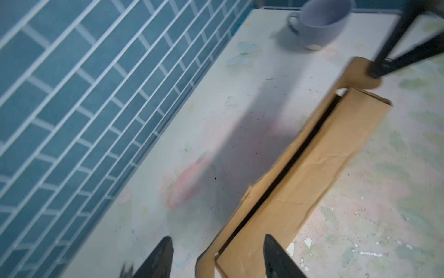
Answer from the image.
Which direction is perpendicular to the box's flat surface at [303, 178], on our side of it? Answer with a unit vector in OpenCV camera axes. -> x=-0.19, y=-0.34, z=-0.92
